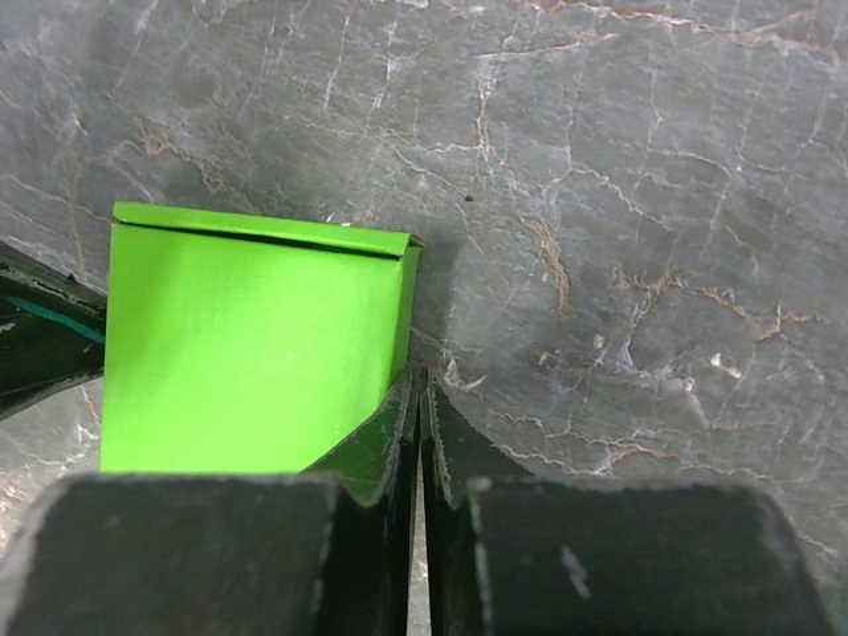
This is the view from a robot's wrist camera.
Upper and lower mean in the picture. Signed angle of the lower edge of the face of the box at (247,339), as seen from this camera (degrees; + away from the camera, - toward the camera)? 10
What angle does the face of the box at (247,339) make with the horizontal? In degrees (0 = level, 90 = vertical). 1°.
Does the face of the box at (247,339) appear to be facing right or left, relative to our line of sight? Left.
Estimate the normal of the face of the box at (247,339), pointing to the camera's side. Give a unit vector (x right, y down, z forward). (-0.15, 0.11, -0.98)
